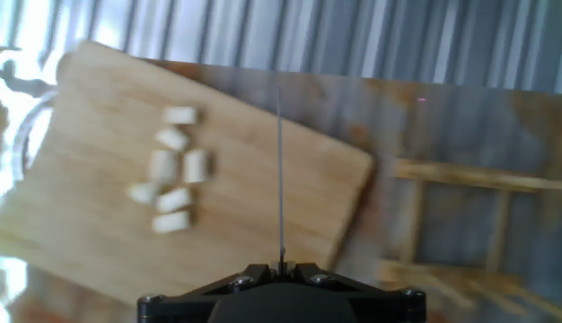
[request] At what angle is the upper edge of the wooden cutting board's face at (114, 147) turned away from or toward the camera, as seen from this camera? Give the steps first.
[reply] Normal (right, down, forward): (0.02, 0.03, -1.00)
Result: 0°
